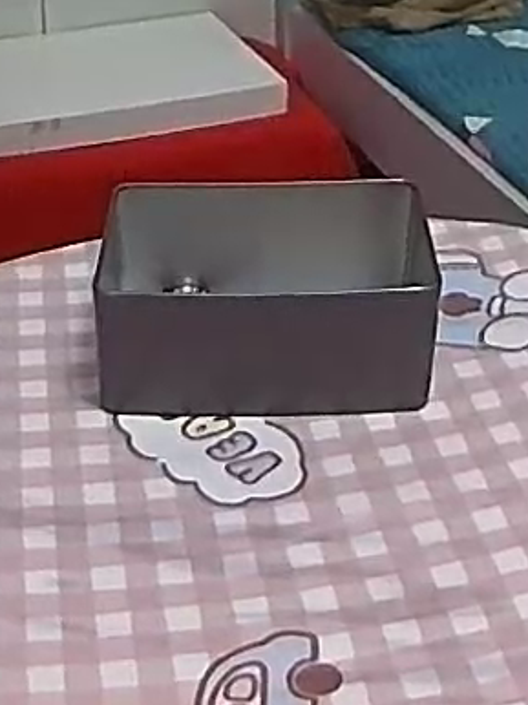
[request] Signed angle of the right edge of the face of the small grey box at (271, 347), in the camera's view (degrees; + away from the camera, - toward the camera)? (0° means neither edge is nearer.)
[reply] 1
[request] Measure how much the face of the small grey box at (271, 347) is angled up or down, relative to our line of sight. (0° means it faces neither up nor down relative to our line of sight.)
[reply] down by 38 degrees
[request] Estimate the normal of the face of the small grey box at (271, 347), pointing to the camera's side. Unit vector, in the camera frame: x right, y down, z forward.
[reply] x=0.00, y=0.62, z=-0.79
